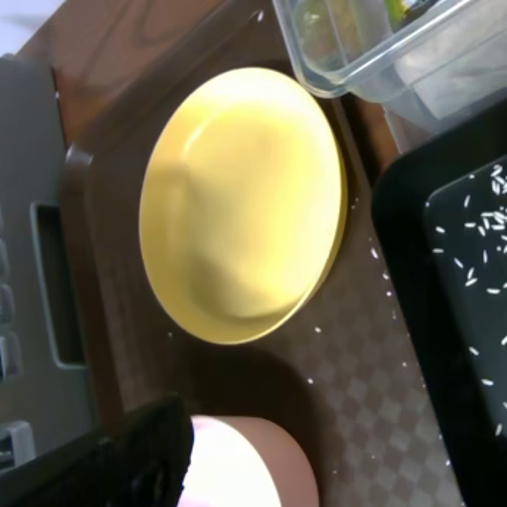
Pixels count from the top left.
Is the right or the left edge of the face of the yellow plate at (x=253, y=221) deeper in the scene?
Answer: left
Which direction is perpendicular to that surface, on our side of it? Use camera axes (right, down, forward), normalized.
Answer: (-0.71, -0.04, -0.70)
